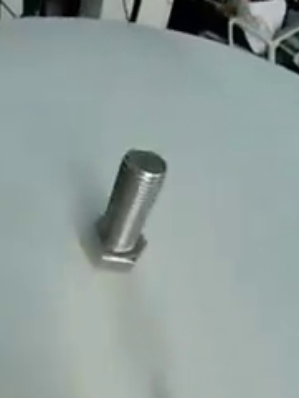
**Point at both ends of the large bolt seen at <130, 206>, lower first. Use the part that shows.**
<111, 262> and <148, 150>

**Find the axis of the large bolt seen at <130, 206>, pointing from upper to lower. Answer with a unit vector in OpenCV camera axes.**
[-0.28, 0.72, 0.64]

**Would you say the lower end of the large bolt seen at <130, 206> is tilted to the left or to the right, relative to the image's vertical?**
left

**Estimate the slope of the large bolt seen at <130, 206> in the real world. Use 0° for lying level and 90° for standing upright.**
87°

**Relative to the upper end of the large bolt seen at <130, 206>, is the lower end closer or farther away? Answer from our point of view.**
farther away

